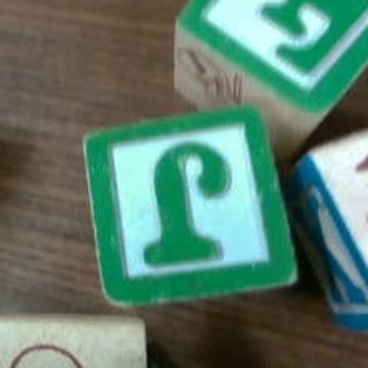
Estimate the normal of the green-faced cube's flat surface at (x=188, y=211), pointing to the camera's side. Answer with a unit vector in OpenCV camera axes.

(0.02, -0.21, -0.98)

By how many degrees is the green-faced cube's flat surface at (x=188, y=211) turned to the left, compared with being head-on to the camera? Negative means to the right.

-2

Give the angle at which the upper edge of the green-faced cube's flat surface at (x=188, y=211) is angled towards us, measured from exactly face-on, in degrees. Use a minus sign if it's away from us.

-10

